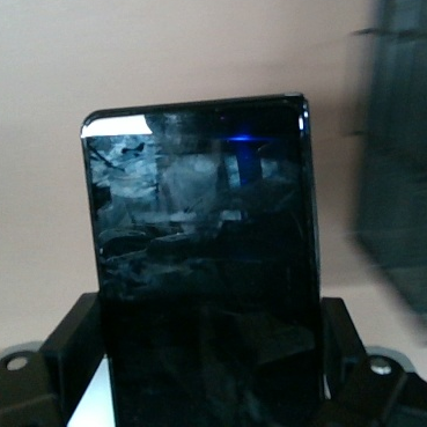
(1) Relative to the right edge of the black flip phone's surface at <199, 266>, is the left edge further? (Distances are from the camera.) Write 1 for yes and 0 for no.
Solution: 1
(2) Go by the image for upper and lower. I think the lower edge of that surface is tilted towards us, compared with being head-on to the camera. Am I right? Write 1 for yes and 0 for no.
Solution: 0
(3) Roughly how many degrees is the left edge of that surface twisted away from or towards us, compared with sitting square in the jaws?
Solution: 4° away from us
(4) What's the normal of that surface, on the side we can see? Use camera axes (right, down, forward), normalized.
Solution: [-0.13, 0.20, -0.97]
